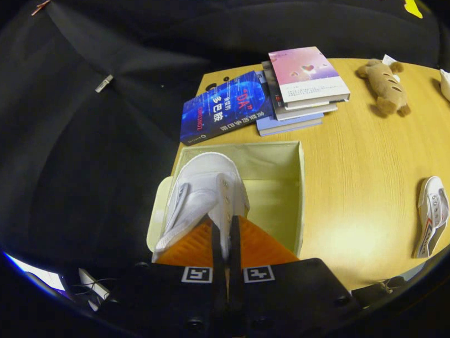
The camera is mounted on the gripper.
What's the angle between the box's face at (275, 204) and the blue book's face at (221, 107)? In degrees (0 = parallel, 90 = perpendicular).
7°
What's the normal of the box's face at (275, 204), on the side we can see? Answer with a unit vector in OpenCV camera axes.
x=-0.38, y=-0.33, z=-0.86
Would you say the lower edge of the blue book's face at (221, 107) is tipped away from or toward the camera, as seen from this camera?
toward
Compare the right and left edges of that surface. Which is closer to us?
the right edge
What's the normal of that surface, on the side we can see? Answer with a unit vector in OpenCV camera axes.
x=-0.49, y=-0.30, z=-0.82
